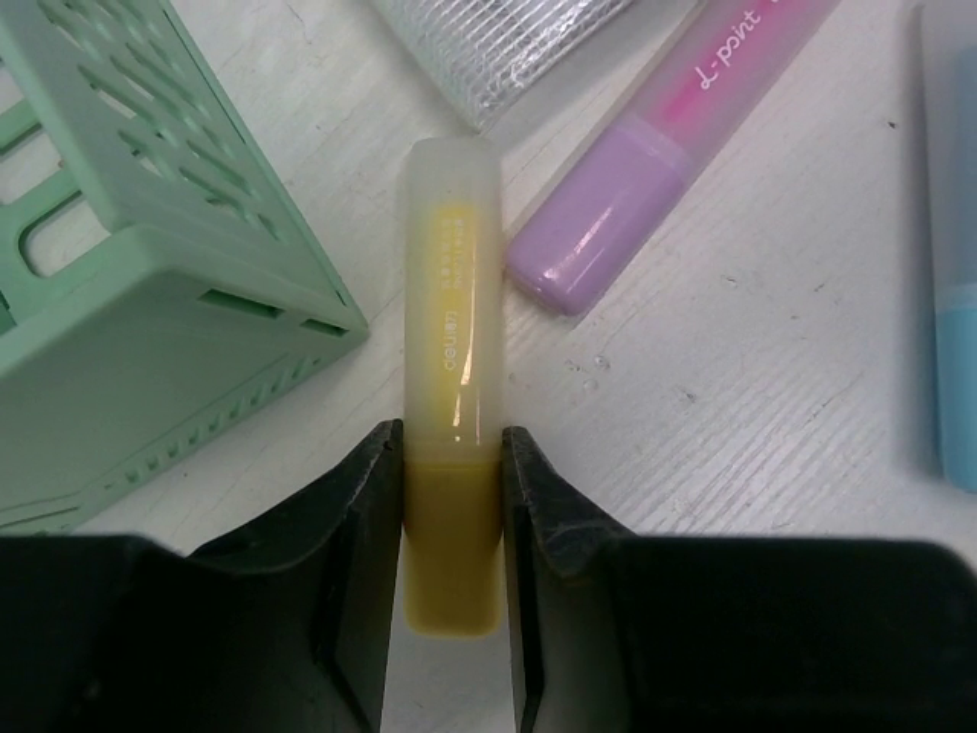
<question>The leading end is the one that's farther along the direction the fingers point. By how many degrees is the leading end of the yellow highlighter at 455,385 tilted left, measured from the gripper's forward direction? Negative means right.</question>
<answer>1</answer>
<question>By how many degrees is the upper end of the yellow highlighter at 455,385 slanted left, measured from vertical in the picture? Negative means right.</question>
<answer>0</answer>
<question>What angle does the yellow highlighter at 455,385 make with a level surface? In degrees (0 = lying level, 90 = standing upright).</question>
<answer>3 deg</answer>
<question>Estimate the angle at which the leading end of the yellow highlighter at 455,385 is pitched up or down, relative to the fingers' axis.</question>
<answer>up by 36 deg</answer>
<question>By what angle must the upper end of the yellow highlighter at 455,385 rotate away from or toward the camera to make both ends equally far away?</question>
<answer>turn it toward the camera by 3 deg</answer>
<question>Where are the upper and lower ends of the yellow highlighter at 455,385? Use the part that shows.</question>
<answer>453,138 and 457,637</answer>
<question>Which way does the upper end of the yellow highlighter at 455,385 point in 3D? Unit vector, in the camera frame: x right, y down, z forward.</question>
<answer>(-0.01, -1.00, 0.07)</answer>
